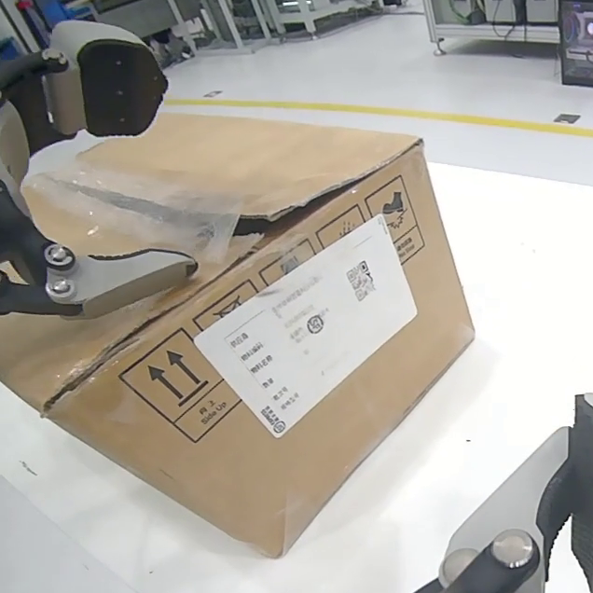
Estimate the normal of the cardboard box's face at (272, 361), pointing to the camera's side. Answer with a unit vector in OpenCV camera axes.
x=0.56, y=0.19, z=-0.80

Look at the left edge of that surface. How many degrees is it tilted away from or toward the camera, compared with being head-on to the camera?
toward the camera by 34 degrees

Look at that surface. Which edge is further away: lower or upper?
the lower edge

